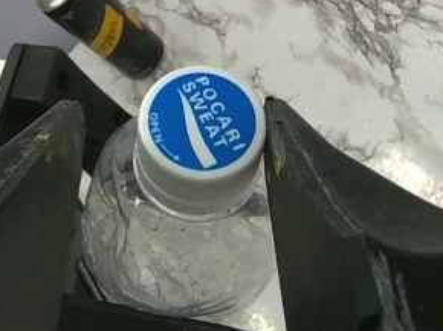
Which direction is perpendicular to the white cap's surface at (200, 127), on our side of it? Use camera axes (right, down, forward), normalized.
(0.10, -0.41, -0.91)
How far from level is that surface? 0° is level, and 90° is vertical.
36°
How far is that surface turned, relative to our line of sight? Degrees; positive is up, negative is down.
28
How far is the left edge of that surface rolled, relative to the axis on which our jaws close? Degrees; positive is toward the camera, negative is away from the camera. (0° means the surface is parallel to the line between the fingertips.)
4
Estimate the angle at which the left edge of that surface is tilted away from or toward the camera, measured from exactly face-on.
Toward by 4°
